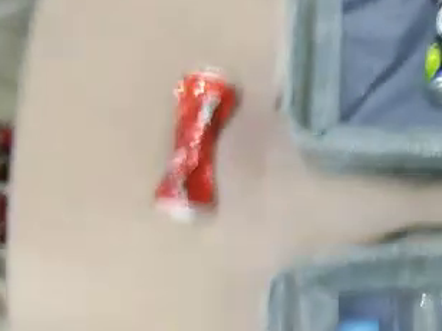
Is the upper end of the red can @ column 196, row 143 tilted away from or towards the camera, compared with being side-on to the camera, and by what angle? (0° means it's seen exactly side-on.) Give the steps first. Ends: upper column 213, row 68; lower column 182, row 218
Axis, lower to upper (right, down, forward): x=0.18, y=-0.96, z=0.19
Result: 13 degrees away
